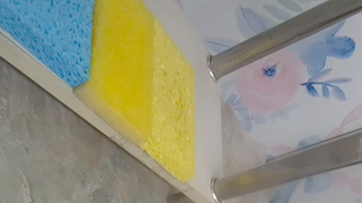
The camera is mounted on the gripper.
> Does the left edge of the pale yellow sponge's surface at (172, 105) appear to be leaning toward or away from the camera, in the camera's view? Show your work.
Normal (right, down, forward): x=0.84, y=-0.33, z=-0.43
Result: Toward.
